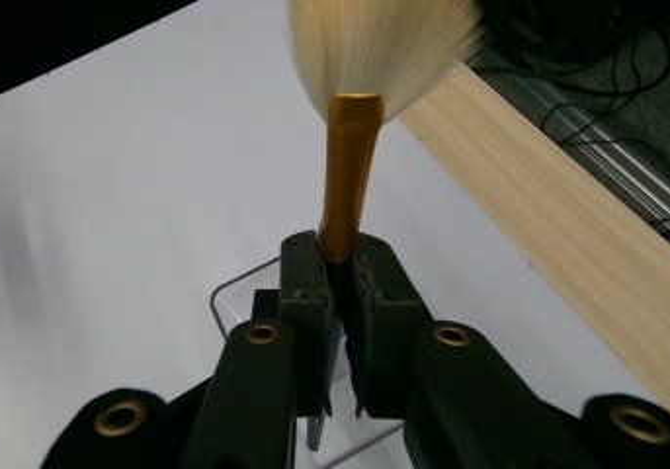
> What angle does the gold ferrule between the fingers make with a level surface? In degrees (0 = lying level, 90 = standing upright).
61 deg.
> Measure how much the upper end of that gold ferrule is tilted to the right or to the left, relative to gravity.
7 deg to the right.
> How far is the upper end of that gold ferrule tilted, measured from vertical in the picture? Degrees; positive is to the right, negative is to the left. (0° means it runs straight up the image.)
7
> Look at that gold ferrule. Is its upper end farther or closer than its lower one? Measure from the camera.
Closer.
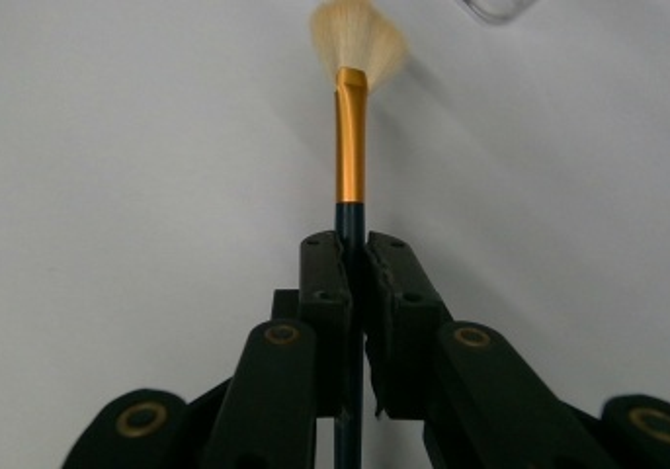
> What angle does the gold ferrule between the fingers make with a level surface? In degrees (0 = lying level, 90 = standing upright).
9 deg.
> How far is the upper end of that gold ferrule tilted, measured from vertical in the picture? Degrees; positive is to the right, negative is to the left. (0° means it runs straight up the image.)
-2
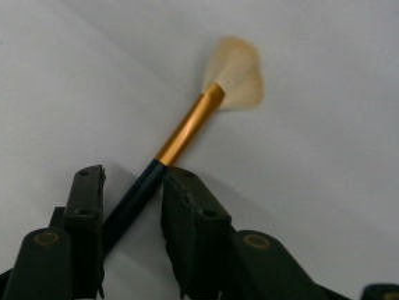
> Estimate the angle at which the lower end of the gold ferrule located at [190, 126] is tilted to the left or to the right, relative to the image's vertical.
38 deg to the left.
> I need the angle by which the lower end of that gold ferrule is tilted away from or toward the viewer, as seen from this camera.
27 deg toward the viewer.
